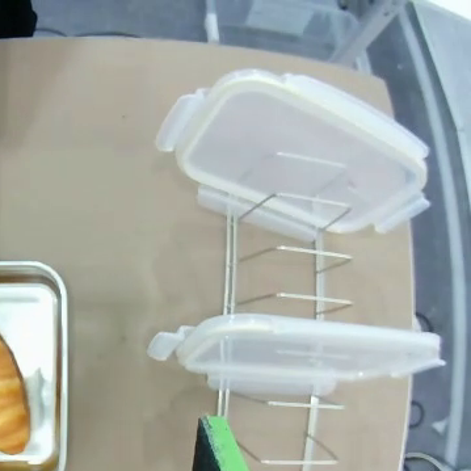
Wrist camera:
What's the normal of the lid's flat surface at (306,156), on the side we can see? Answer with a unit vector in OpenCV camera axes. [-0.10, 0.90, -0.42]
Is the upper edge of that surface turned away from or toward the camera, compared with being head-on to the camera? Toward.
